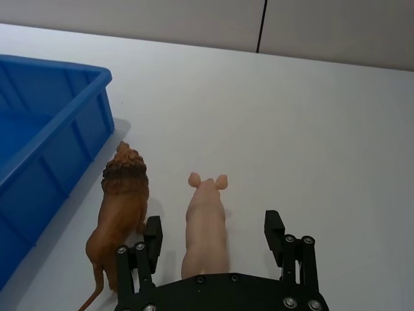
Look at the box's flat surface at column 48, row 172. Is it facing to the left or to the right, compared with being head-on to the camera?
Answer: to the right
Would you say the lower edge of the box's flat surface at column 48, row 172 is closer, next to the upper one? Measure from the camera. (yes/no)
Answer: no
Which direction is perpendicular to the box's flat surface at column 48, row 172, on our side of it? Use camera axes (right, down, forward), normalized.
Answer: x=0.98, y=0.20, z=-0.04
